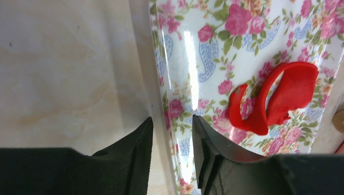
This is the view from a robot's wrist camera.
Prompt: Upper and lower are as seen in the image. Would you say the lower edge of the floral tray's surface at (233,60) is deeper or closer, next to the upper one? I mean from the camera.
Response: Deeper

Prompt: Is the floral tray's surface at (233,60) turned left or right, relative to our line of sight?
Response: Right

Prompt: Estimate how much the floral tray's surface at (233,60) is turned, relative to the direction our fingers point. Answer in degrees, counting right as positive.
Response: 24

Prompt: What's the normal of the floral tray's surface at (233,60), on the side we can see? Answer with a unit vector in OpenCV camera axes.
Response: (0.36, 0.39, -0.85)

